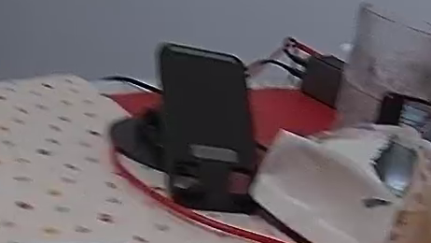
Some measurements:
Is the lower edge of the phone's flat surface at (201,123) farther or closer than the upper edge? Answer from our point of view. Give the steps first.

Normal (right, down, forward): [0.39, -0.44, -0.81]
Result: Closer

